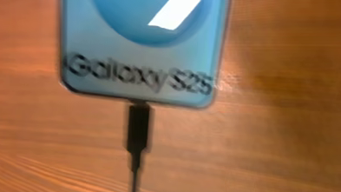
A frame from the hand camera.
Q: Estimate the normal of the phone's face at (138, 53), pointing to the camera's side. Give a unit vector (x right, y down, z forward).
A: x=0.13, y=0.02, z=-0.99
